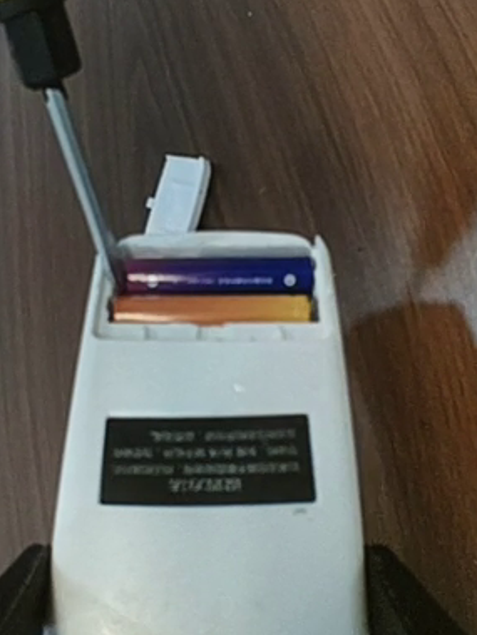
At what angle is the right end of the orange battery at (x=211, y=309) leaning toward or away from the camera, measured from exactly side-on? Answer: 0°.
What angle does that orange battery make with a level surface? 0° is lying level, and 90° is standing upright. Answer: 42°.
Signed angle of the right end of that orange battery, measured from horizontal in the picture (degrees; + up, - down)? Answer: 0
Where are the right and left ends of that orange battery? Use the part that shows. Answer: (x=310, y=309) and (x=112, y=309)
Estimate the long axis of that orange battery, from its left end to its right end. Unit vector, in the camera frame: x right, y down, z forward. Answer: (1.00, 0.00, 0.04)
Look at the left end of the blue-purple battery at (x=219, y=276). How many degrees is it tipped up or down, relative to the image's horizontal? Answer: Down by 1°.
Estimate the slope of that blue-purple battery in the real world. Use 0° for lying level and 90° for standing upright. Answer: 40°.
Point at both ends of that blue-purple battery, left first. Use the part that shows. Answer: (x=124, y=277) and (x=313, y=274)
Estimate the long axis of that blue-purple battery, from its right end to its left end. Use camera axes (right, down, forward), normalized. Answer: (-1.00, 0.01, -0.02)
